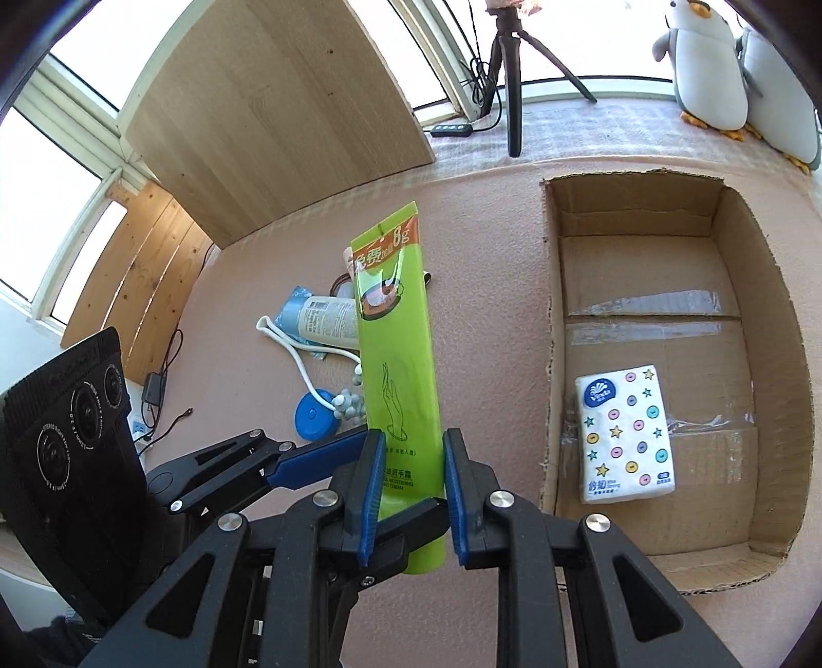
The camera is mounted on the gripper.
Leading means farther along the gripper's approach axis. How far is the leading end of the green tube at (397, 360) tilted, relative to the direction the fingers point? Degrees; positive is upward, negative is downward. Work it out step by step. Ends: upper (381, 204); lower (416, 515)
Axis, lower to upper (right, down, forward): [-0.12, -0.97, 0.23]
Fingers: [0.00, -0.19, 0.98]
Result: 66
